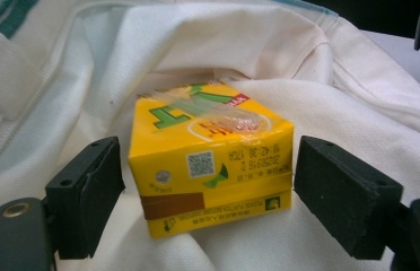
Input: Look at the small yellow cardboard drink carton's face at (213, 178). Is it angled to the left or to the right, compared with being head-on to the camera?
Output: Right.
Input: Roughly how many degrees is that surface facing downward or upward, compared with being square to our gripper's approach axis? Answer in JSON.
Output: {"direction": "down", "degrees": 1}
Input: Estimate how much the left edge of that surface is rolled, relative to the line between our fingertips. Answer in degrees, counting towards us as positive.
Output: 8
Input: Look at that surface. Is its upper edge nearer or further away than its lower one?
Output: Nearer.
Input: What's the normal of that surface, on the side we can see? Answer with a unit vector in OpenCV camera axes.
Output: (0.23, 0.31, -0.92)
